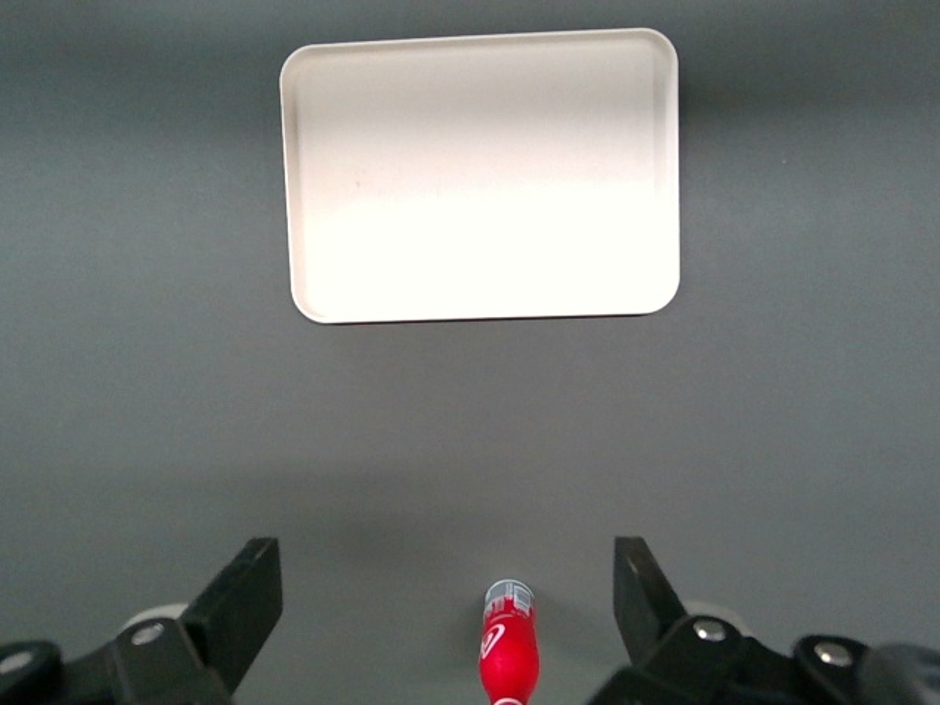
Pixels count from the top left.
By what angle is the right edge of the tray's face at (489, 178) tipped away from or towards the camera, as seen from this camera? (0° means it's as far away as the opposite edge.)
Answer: 1° towards
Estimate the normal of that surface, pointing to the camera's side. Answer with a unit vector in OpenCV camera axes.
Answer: [-0.05, 0.09, -0.99]
